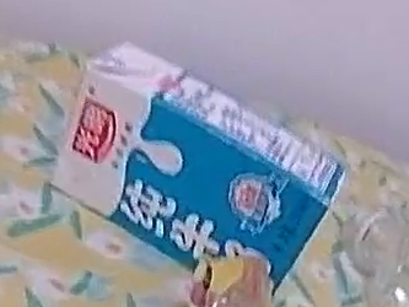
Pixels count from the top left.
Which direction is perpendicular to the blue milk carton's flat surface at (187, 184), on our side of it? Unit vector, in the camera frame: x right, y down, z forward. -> [-0.31, 0.33, -0.89]
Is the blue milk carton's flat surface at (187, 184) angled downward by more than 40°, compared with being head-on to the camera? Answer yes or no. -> no
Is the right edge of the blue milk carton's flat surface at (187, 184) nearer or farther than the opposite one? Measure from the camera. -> nearer
